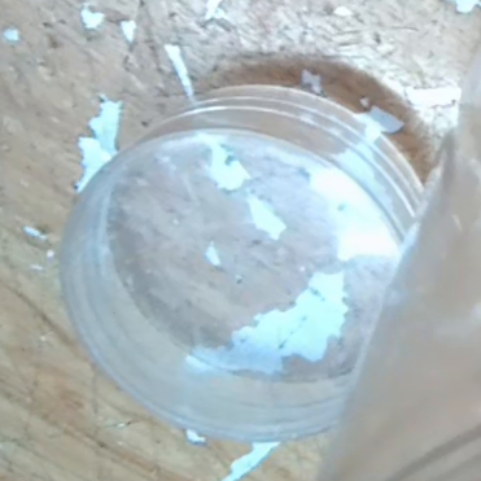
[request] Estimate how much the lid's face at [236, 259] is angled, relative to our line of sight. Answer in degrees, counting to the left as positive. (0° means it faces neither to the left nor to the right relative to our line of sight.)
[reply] 23
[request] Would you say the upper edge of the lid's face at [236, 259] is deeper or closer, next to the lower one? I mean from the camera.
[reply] Closer
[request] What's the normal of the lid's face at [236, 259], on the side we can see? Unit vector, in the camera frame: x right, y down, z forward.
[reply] x=-0.34, y=0.50, z=-0.80
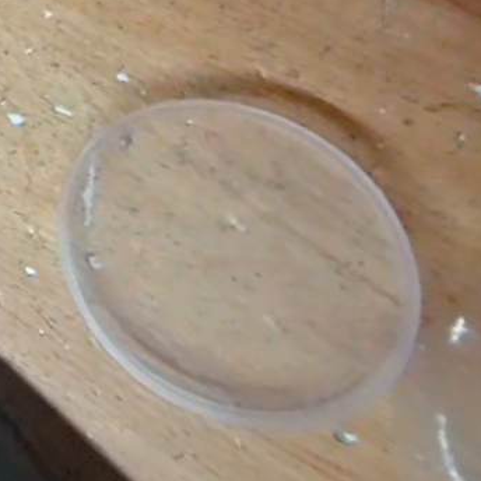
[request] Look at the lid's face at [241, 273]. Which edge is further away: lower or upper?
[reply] Lower
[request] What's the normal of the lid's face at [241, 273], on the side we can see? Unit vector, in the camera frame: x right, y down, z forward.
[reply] x=0.03, y=0.15, z=-0.99
